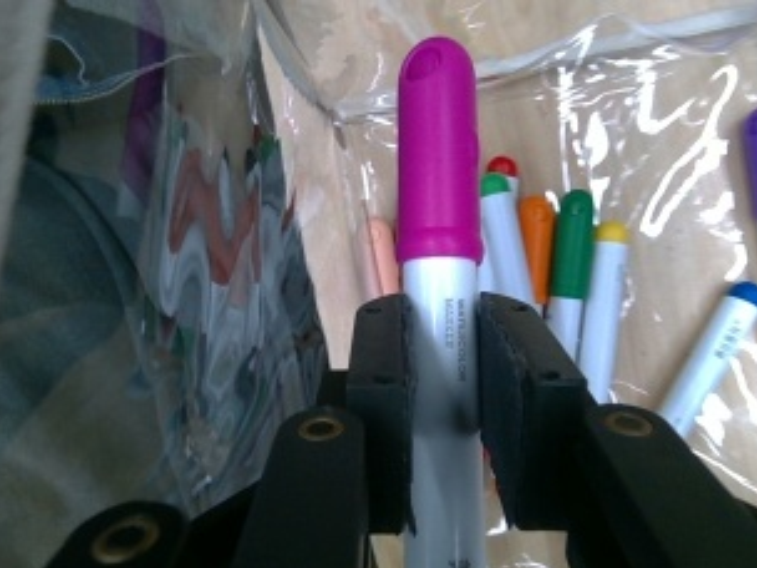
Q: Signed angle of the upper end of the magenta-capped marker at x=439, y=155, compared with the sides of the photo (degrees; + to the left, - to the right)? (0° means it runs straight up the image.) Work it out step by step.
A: Ends: upper x=437, y=38; lower x=441, y=261
Result: 1
